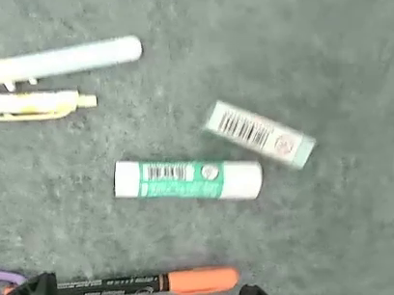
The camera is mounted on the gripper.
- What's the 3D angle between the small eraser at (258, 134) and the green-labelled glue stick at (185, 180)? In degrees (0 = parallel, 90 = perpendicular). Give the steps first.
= Ends: right (309, 155); left (209, 114)
Axis, left to right (right, down, forward): (0.90, 0.39, 0.17)
Other ends: right (263, 180); left (114, 180)
Other axis, left to right: (0.97, 0.02, 0.25)
Result: 22 degrees
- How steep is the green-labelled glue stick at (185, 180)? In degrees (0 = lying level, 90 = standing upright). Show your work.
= Ends: right (263, 180); left (114, 180)
Axis, left to right (right, down, forward): (0.97, 0.02, 0.25)
Up: (0.22, -0.04, -0.97)
Result: 1 degree
